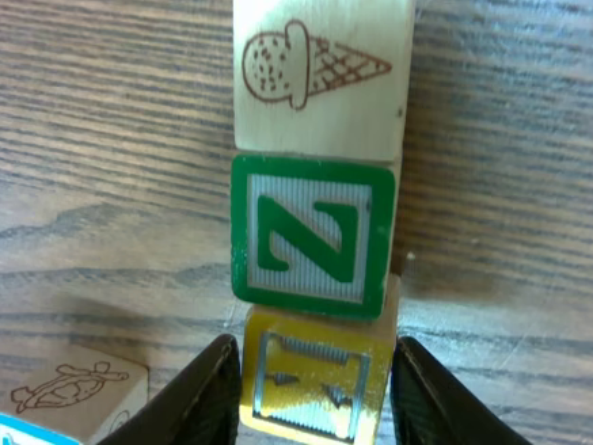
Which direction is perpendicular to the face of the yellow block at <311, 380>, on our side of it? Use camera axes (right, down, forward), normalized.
[-0.24, 0.31, -0.92]
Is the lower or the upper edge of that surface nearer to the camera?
the upper edge
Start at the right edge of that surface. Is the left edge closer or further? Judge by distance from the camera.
further
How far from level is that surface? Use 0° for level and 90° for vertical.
1 degree
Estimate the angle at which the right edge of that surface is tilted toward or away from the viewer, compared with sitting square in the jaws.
toward the viewer by 12 degrees
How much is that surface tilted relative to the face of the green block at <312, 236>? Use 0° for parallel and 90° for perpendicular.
0 degrees
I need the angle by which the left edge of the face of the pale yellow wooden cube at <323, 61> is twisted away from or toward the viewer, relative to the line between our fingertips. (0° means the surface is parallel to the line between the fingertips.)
away from the viewer by 12 degrees
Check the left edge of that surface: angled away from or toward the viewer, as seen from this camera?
away from the viewer
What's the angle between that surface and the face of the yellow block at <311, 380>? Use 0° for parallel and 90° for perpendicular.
1 degree
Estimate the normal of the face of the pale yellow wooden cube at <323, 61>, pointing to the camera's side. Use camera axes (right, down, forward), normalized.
[-0.25, 0.32, -0.91]
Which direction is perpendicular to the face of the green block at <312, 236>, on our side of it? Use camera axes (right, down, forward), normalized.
[-0.25, 0.32, -0.92]
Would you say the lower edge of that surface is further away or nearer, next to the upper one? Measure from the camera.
further away
